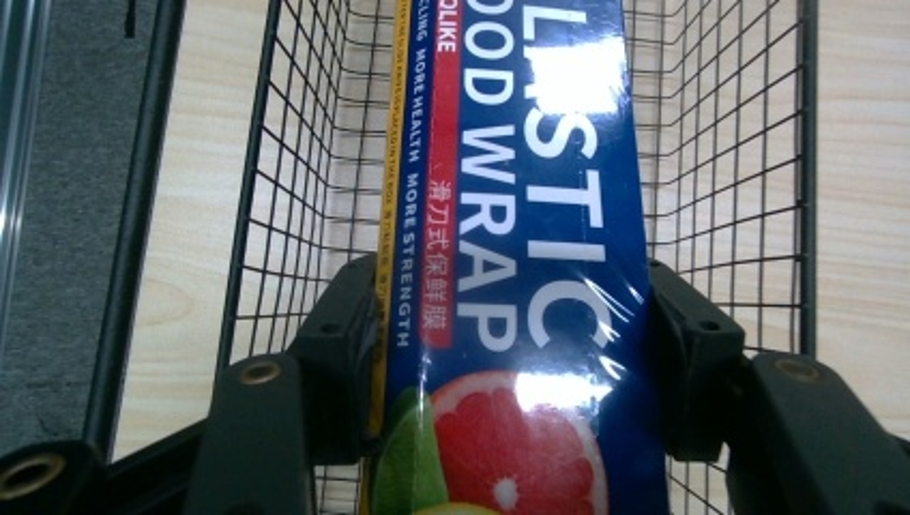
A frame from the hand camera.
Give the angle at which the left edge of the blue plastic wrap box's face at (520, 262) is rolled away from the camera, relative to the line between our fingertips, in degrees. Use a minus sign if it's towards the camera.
-2

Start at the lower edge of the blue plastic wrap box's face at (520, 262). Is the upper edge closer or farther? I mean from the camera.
Farther.

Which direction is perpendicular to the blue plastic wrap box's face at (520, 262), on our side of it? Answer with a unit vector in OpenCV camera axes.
x=0.03, y=-0.29, z=-0.96

